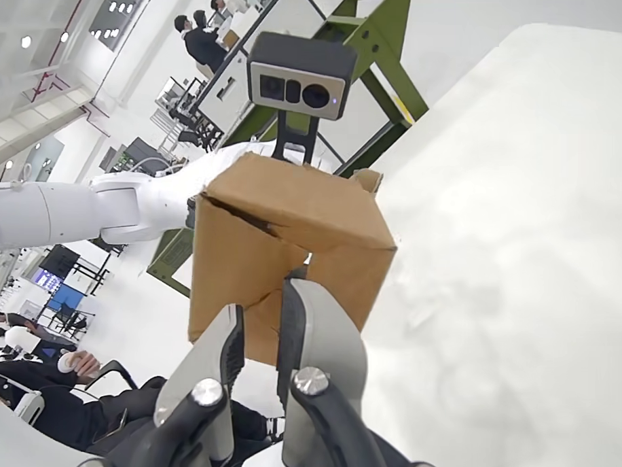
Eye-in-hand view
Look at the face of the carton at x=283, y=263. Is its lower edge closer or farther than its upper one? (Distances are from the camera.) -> Farther.
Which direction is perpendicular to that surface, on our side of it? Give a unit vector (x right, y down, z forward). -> (0.01, 0.30, -0.95)
